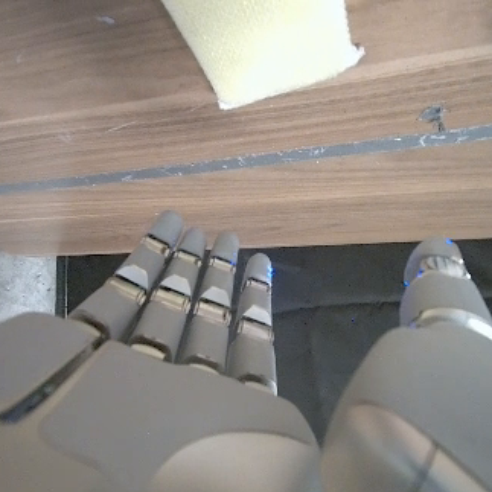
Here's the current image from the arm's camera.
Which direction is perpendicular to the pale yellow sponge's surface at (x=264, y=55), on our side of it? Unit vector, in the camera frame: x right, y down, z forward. (0.00, 0.96, -0.29)
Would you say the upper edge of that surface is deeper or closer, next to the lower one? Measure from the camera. Closer.
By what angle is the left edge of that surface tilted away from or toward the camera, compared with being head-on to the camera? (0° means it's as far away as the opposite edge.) Toward by 3 degrees.
